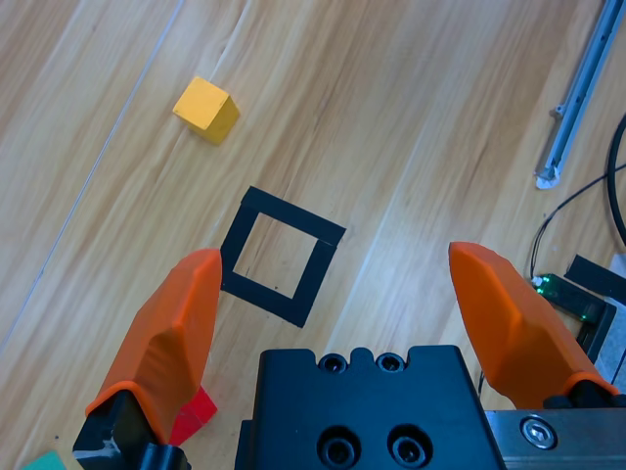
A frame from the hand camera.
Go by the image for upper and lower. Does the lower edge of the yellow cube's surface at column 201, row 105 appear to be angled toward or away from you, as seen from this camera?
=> Toward
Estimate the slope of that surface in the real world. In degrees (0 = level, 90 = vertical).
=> 1 degree
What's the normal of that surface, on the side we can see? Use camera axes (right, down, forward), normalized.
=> (-0.06, -0.11, -0.99)
